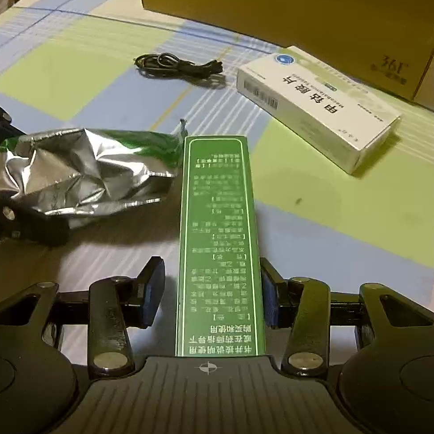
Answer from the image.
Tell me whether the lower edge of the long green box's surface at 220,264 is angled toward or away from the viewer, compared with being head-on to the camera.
Toward the viewer
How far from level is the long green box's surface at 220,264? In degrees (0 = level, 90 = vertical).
3 degrees
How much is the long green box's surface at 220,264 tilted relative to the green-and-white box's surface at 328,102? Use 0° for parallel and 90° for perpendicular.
2 degrees
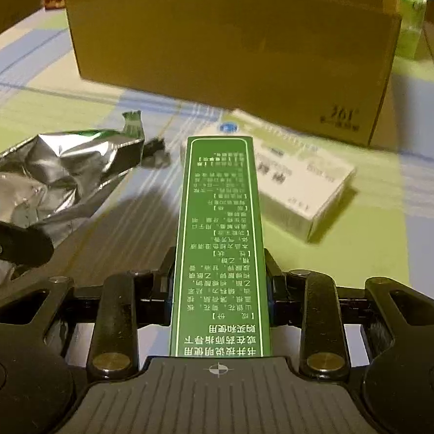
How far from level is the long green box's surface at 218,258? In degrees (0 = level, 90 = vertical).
1 degree
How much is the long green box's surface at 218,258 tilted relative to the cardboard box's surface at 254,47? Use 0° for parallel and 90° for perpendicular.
90 degrees
